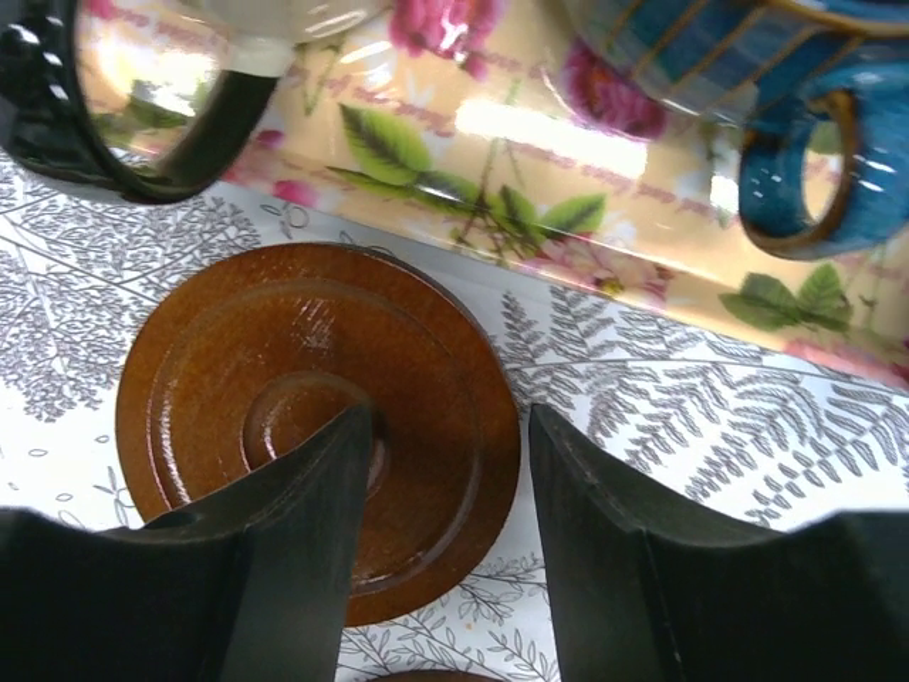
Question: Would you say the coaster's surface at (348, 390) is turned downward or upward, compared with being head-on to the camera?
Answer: Downward

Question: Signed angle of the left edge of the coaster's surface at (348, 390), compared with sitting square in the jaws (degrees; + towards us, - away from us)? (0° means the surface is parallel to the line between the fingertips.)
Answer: -1

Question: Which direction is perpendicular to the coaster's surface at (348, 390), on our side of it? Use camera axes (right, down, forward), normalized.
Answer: x=-0.03, y=0.21, z=-0.98

